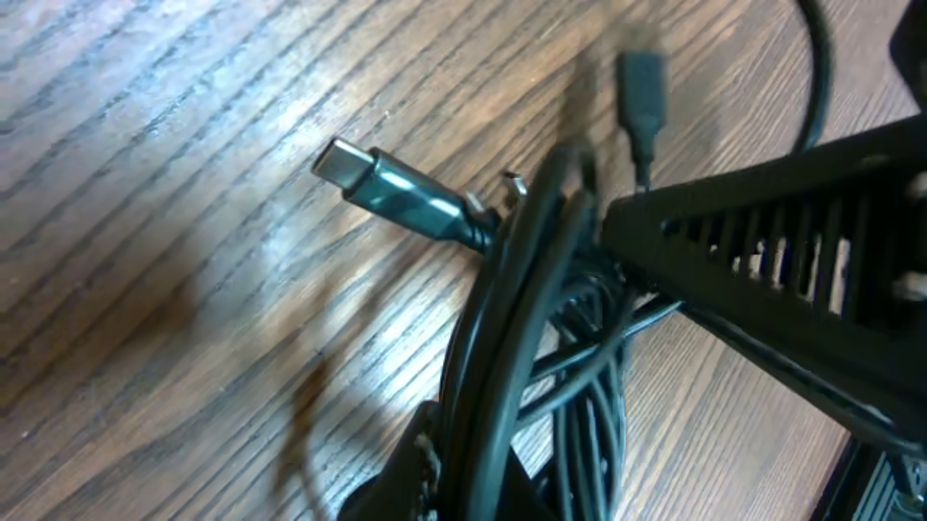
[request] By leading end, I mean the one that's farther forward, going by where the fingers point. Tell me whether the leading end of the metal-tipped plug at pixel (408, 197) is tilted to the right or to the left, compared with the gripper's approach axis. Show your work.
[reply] Ends: right (490, 240); left (320, 151)
Axis, left to right (right, down, forward): [0.80, 0.38, 0.46]
Fingers: [0.01, -0.44, 0.90]
Result: right
